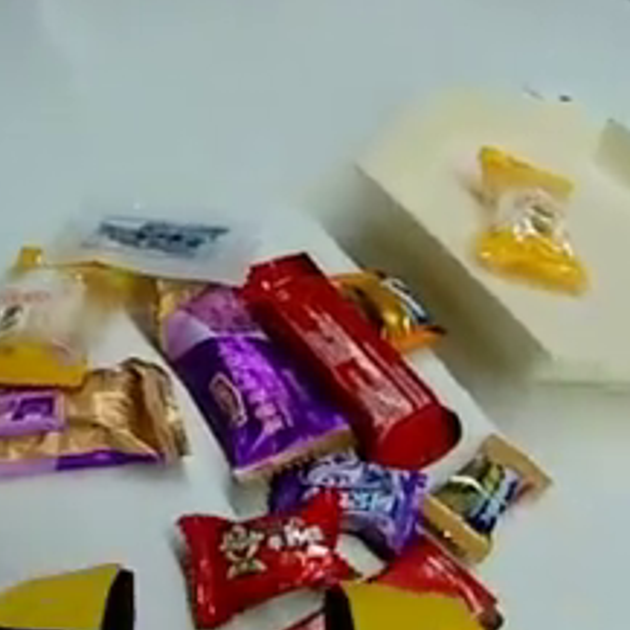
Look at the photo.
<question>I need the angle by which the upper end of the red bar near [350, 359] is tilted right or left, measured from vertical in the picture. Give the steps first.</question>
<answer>Ends: upper [264, 256]; lower [434, 464]
Result: Left by 39 degrees.</answer>
